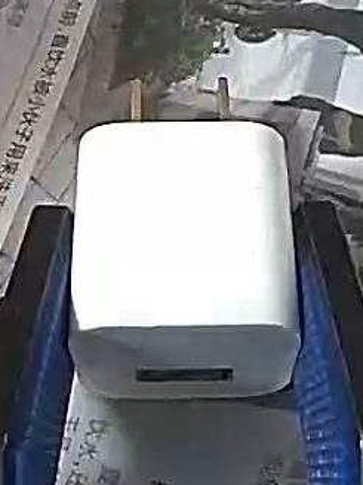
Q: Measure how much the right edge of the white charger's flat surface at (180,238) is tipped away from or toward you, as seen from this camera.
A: Toward me by 6°.
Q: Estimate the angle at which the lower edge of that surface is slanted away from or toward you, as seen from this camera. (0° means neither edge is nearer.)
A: Toward me by 26°.
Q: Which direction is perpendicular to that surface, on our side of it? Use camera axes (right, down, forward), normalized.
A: x=-0.09, y=-0.44, z=-0.90
